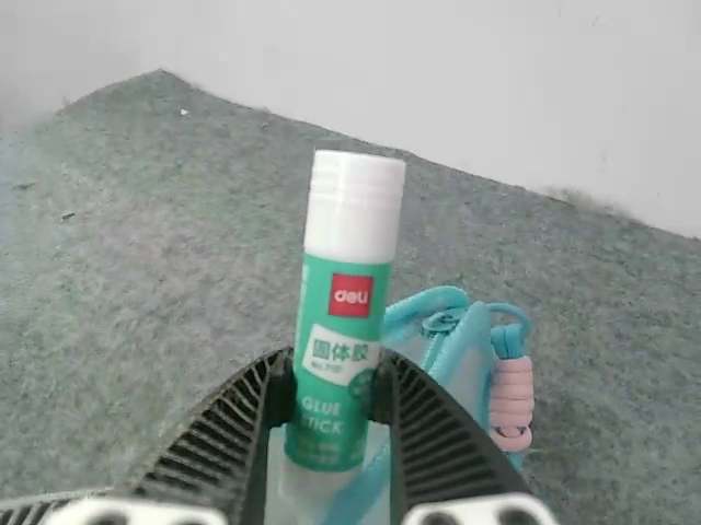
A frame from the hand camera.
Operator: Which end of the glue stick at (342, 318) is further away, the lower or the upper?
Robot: Lower.
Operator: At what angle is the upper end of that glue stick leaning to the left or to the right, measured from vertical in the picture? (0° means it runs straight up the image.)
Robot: Right by 6°.
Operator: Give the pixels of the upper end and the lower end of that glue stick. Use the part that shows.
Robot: (359, 153) and (323, 498)
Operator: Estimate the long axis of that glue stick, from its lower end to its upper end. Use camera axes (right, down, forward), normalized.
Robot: [0.10, -0.98, -0.16]
